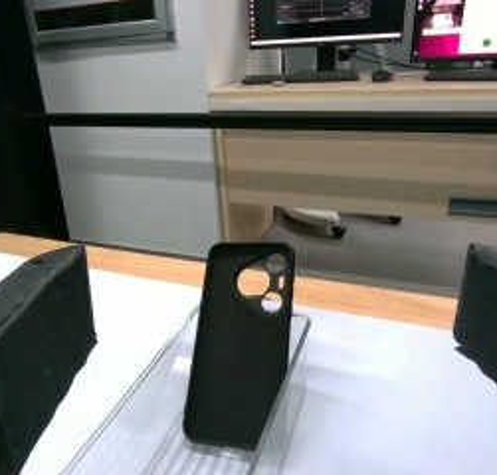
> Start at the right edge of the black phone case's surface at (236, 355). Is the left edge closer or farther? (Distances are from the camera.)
Farther
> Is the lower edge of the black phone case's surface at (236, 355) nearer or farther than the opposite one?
Nearer
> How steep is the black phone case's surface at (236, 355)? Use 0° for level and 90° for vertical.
40°
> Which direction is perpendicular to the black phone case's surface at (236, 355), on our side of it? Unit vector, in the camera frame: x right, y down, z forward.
x=-0.17, y=-0.44, z=-0.88
